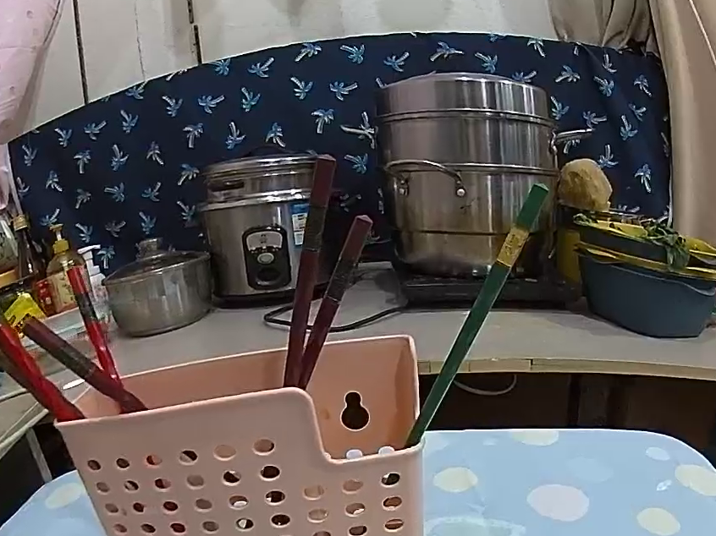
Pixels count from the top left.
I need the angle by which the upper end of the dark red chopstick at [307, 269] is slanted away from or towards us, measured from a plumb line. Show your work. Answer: Ends: upper [328, 155]; lower [289, 385]
Axis, lower to upper (right, down, forward): [0.19, -0.93, -0.31]
Up: [-0.10, -0.98, -0.16]
Result: towards by 11°
